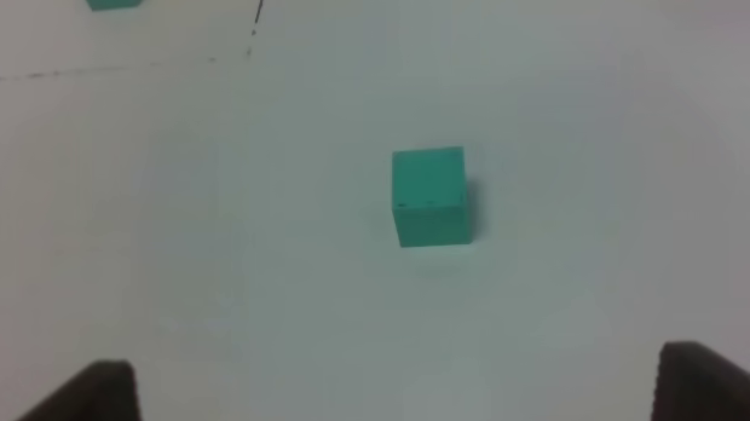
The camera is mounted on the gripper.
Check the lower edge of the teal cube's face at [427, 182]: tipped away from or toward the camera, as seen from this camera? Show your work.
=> Normal (right, down, forward): [-0.17, -0.60, -0.78]
Result: Toward
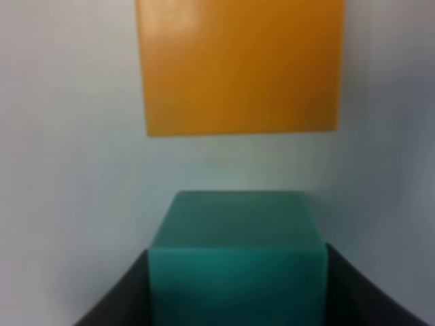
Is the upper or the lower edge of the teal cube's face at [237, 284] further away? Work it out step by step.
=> Normal (right, down, forward): [-0.01, 0.22, -0.97]
Result: Lower
